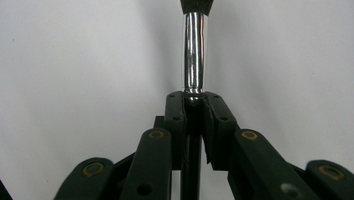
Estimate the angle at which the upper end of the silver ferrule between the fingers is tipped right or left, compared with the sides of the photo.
2° right
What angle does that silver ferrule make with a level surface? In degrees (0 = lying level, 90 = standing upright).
10°
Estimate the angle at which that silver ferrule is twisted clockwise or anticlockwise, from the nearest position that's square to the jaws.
1° clockwise
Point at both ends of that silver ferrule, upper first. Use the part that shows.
(196, 12) and (192, 99)
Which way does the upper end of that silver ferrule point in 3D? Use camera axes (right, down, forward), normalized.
[0.02, -0.98, -0.22]
